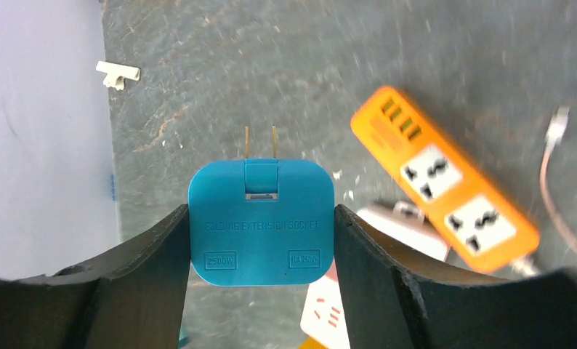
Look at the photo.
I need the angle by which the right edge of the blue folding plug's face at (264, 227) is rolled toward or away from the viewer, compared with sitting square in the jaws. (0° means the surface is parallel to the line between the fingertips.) Away by 1°.
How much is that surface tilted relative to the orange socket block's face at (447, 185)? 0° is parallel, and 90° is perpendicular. 41°.
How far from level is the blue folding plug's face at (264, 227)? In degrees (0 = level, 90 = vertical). 40°.
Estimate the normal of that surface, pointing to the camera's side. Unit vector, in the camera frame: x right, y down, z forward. (0.08, 0.05, -1.00)
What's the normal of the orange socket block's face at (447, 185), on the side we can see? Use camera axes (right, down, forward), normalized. (-0.58, 0.13, -0.81)
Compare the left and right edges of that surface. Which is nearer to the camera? Right.
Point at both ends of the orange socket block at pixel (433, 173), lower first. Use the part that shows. (513, 262) and (367, 100)
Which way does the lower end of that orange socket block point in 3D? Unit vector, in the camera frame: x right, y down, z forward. (0.56, 0.78, -0.28)
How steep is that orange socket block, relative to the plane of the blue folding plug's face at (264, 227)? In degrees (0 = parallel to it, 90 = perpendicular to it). 22°.
